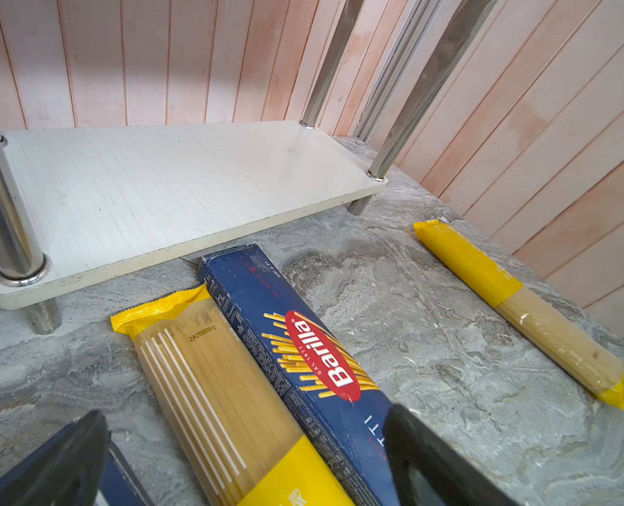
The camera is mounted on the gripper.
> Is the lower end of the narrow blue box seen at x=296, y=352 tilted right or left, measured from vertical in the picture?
Right.
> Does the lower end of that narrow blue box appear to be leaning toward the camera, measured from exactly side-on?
Yes.
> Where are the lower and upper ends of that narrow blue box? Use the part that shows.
x=402, y=500 and x=218, y=245
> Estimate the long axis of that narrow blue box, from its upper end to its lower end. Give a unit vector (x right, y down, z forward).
x=0.65, y=0.68, z=-0.34
